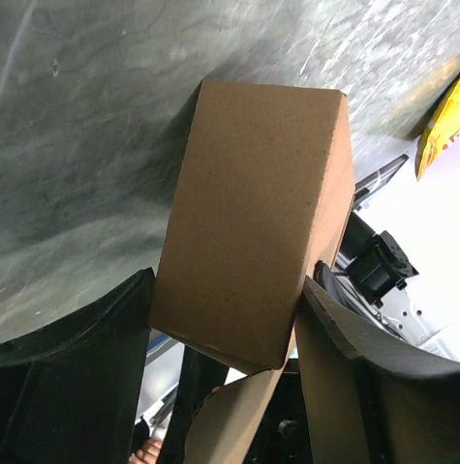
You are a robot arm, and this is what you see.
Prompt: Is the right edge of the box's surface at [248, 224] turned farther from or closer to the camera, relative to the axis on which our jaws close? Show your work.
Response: Normal (right, down, forward): x=-0.27, y=-0.08, z=-0.96
Line between the fingertips: x=1.00, y=0.01, z=-0.03
Result: closer

